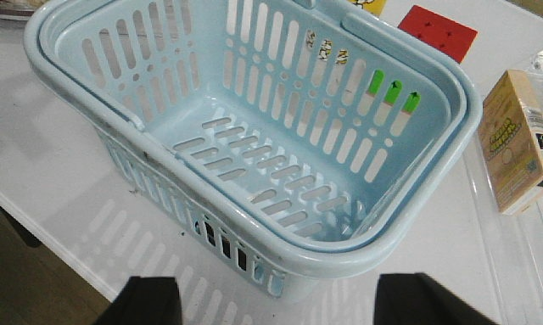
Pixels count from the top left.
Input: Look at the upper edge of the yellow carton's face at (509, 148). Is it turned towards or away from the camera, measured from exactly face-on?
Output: Away.
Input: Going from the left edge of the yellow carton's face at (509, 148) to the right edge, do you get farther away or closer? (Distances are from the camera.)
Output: Closer.
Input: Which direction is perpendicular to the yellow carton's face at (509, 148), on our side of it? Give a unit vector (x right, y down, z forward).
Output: x=-0.99, y=-0.11, z=-0.06
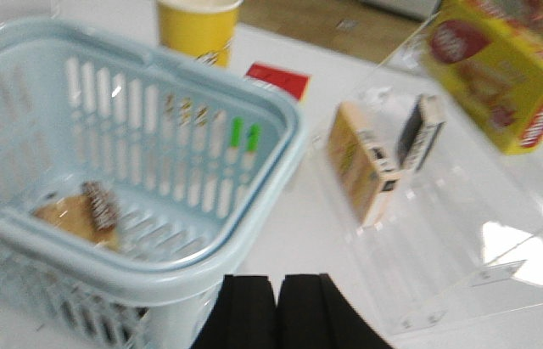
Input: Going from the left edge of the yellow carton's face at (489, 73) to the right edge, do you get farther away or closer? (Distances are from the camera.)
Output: Closer.
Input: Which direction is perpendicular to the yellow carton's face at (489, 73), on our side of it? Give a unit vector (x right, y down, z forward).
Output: x=-0.96, y=0.05, z=-0.28
